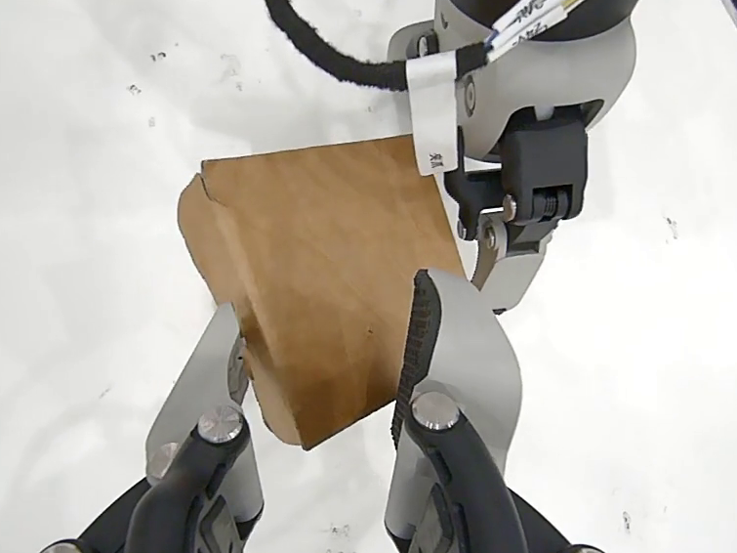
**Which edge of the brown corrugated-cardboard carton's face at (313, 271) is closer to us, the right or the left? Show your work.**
Normal (right, down, forward): (0.48, -0.07, -0.87)
Result: Left.

